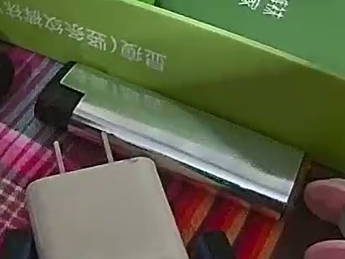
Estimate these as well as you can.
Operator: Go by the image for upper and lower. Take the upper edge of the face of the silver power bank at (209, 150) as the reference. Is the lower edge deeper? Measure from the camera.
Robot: No.
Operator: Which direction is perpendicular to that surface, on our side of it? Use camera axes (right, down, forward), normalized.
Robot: x=0.05, y=-0.62, z=-0.78
